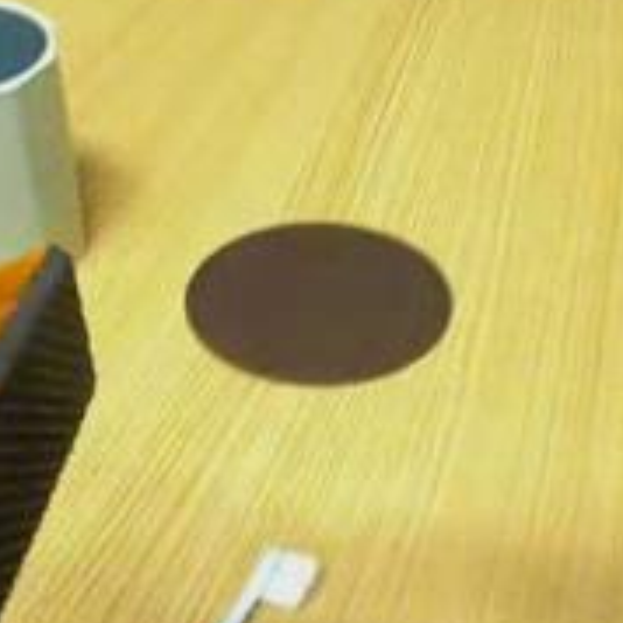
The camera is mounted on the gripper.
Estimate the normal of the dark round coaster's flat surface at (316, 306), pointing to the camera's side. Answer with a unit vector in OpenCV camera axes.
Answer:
(0.00, -0.68, -0.74)
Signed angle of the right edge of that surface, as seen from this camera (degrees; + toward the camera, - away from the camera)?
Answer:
0
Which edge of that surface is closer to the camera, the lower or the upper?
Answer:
lower
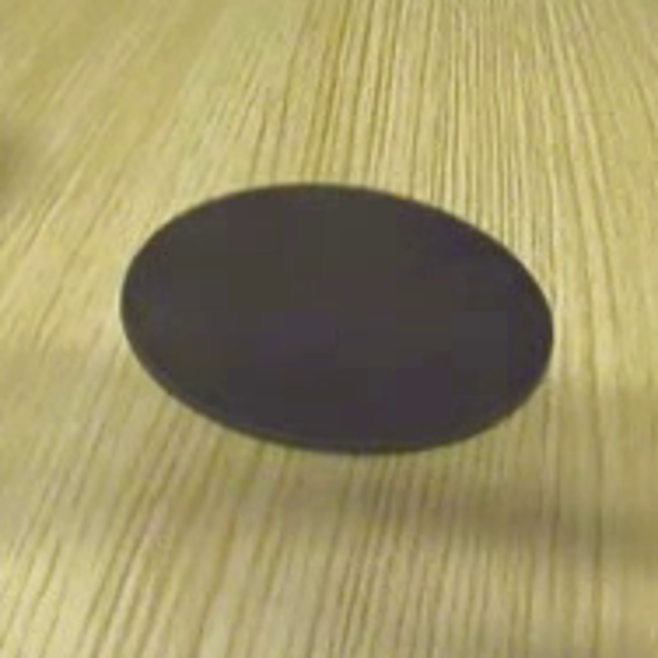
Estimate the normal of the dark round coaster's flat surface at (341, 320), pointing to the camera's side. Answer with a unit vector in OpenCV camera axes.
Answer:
(0.08, -0.74, -0.66)
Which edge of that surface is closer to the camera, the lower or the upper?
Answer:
lower
